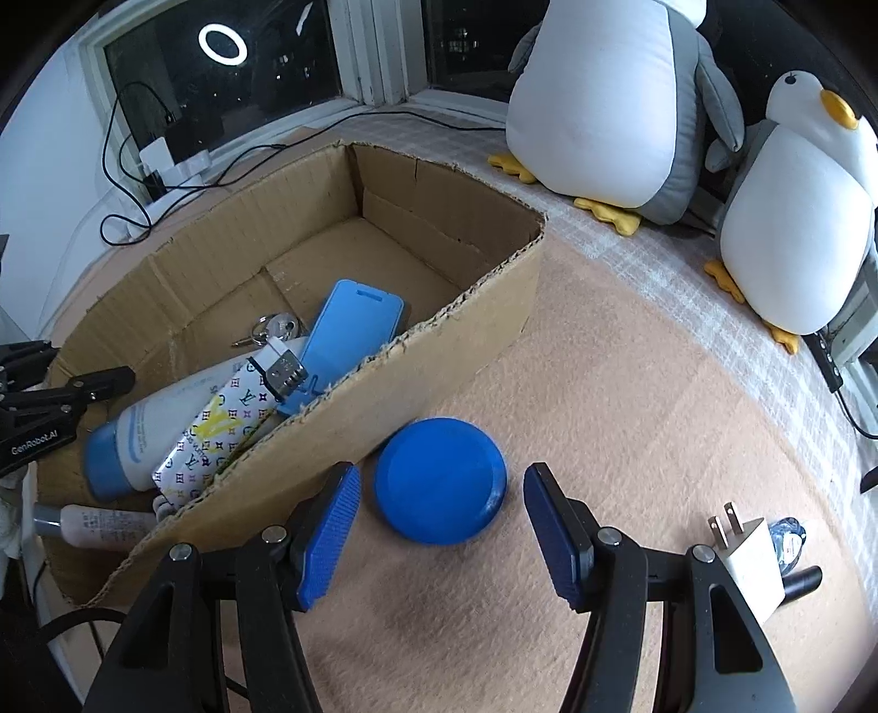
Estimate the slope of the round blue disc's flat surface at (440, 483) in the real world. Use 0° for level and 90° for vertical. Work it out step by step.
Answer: Normal (right, down, forward): (-0.02, -0.51, -0.86)
Up: (-0.05, -0.56, -0.82)
Result: 4°.
